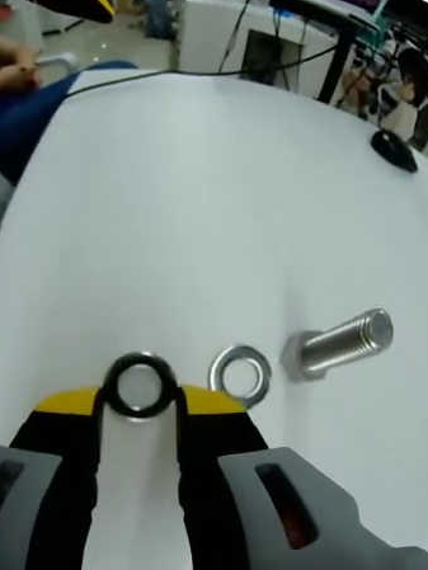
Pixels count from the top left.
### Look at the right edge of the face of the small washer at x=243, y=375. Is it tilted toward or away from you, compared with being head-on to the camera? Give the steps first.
Normal (right, down, forward): x=0.23, y=-0.39, z=-0.89
Result: away

